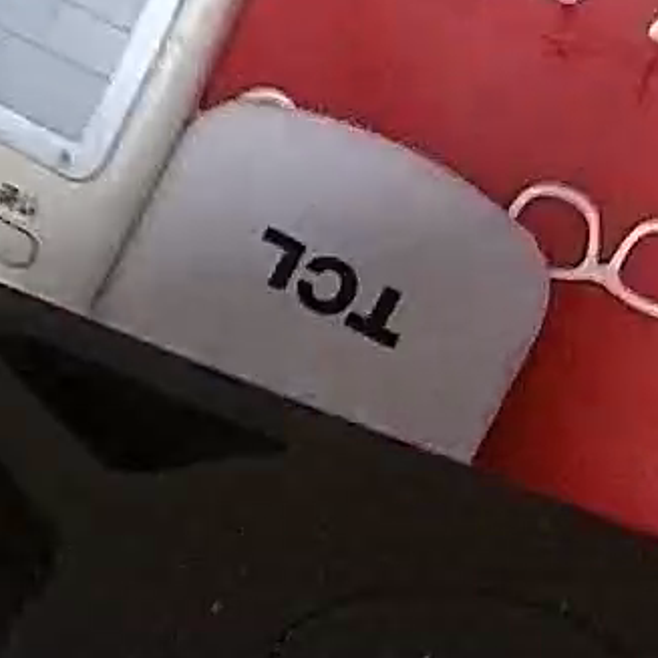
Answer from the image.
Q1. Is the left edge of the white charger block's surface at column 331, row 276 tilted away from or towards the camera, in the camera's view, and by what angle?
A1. 0 degrees.

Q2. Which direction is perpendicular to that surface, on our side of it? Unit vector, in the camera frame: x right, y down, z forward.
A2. [0.00, 0.01, -1.00]

